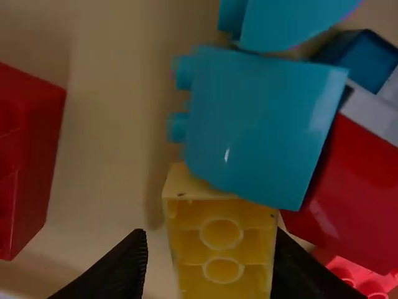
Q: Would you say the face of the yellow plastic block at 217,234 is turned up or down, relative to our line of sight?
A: Down.
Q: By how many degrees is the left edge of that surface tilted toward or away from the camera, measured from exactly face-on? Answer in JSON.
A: {"direction": "away", "degrees": 2}
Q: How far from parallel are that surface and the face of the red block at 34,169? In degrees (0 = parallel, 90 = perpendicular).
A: 89 degrees.
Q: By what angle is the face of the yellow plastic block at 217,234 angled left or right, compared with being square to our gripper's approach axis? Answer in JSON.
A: {"direction": "left", "degrees": 4}
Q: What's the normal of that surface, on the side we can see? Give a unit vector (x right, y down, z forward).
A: [-0.09, 0.39, -0.92]
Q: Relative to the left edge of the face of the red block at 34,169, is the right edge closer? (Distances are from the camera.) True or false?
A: False.
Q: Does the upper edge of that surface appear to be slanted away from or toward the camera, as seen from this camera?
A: Toward.
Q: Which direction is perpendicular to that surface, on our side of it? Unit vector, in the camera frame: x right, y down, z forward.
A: [0.92, 0.38, 0.08]
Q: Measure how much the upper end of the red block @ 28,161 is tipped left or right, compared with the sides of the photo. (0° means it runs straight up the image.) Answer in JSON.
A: {"direction": "right", "degrees": 4}
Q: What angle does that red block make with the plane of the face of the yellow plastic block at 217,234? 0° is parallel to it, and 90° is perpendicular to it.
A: 1 degree.
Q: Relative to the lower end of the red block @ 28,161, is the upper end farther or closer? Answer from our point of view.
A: Closer.
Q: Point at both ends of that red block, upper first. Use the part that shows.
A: 33,69 and 21,257
